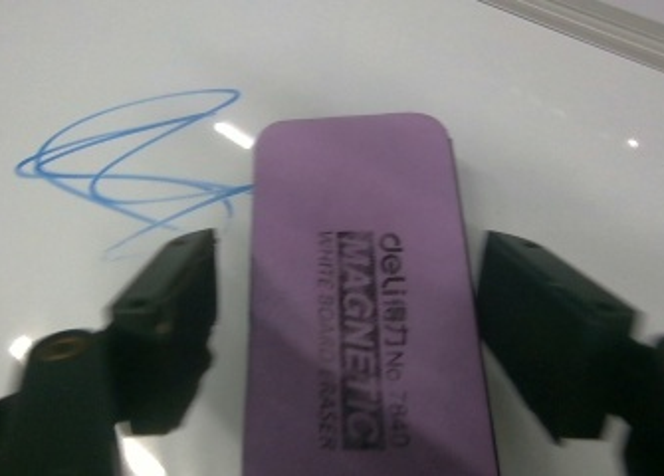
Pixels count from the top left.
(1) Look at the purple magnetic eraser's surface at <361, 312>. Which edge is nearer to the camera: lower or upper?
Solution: lower
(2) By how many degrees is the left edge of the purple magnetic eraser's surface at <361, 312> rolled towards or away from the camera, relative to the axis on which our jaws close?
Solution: away by 6°
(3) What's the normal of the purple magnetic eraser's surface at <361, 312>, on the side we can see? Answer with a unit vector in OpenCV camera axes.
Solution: [-0.04, -0.34, -0.94]
